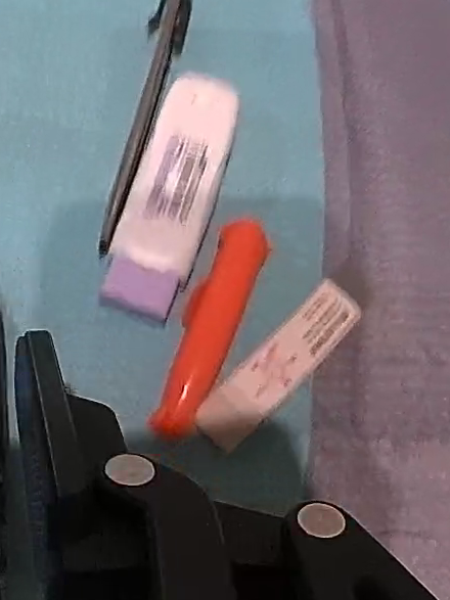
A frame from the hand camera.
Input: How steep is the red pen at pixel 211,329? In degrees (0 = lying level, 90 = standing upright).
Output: 2°
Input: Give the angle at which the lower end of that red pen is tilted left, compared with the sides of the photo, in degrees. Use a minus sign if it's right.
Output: 21
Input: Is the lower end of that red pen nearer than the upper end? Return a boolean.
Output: true
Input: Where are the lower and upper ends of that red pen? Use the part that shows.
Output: 165,437 and 250,219
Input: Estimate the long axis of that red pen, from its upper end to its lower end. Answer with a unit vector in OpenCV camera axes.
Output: x=-0.32, y=0.87, z=-0.37
